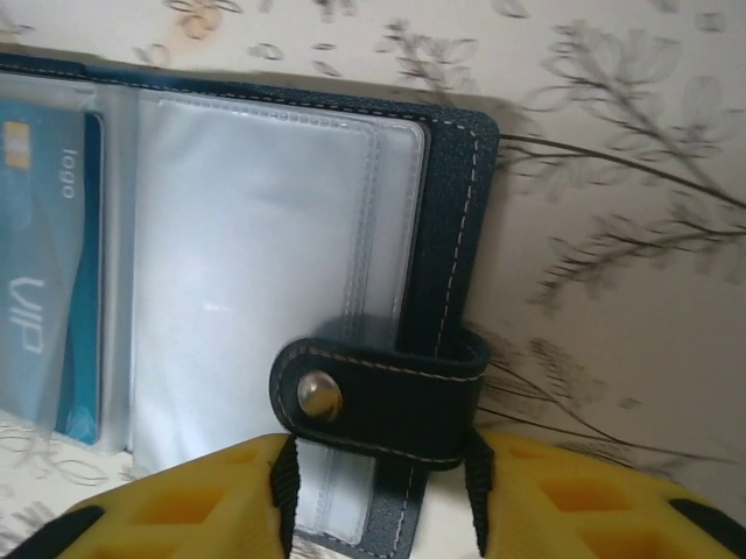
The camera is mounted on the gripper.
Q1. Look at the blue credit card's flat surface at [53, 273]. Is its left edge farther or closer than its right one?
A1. Farther

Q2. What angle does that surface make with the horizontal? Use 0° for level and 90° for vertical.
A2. 1°

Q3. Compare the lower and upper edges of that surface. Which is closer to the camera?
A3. The upper edge

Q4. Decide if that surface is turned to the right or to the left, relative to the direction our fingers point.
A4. To the left

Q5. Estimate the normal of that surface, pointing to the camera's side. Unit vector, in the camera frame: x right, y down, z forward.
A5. x=-0.32, y=0.19, z=-0.93

